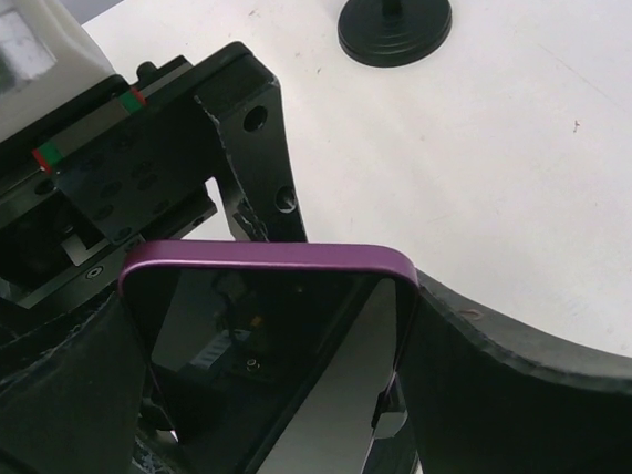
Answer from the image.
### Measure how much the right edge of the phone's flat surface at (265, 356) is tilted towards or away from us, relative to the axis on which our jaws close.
2 degrees towards us

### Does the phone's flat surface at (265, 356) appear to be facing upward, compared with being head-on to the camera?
Nope

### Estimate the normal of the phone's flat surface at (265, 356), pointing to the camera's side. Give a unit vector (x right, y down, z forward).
[0.04, 0.60, -0.80]

